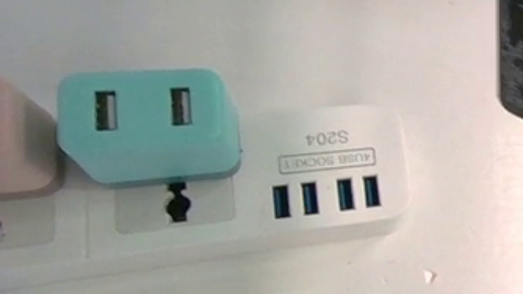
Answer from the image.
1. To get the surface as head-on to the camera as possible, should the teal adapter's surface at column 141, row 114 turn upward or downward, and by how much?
turn it downward by 16°
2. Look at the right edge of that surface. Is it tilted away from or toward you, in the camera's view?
toward me
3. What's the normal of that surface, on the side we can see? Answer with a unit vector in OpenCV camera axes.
x=-0.08, y=-0.24, z=-0.97
